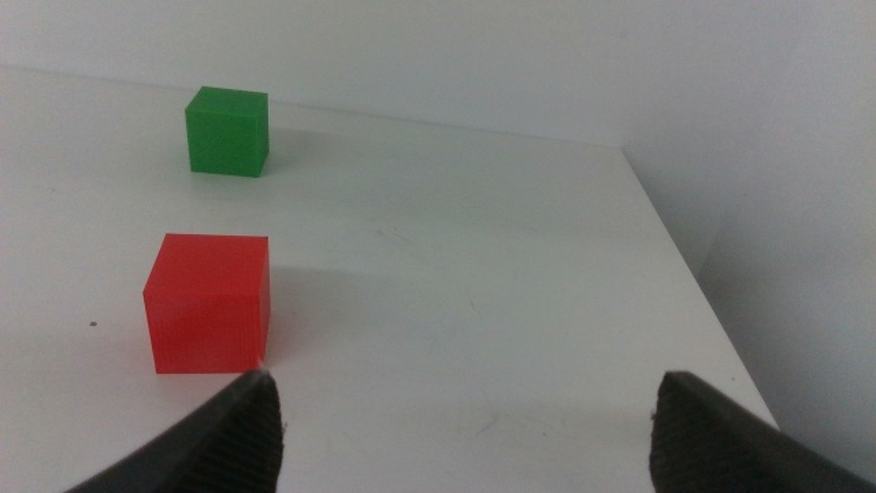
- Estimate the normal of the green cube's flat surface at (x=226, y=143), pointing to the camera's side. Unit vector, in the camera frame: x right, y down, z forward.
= (0.10, 0.60, -0.79)
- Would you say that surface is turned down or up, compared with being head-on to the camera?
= down
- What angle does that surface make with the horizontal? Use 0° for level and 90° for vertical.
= 87 degrees
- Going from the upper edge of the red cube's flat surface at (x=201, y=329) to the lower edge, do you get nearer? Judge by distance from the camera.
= nope
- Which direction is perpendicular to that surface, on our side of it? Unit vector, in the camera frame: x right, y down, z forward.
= (0.17, 0.57, -0.80)
